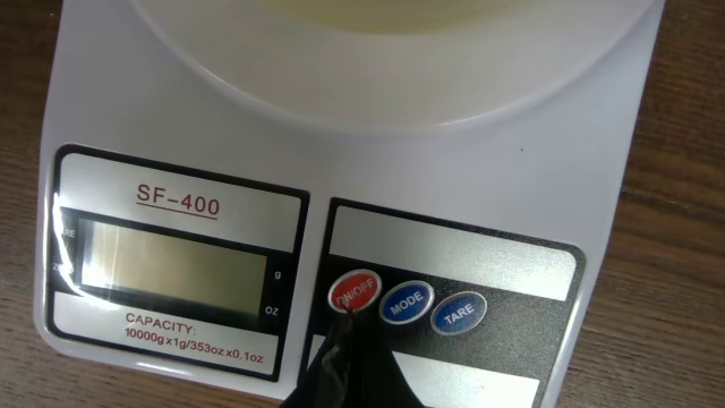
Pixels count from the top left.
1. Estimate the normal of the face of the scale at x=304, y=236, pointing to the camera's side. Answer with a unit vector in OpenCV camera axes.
[-0.04, 0.14, -0.99]
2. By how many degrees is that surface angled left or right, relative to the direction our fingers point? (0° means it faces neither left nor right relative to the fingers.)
left by 2°
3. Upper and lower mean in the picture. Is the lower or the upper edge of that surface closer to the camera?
upper
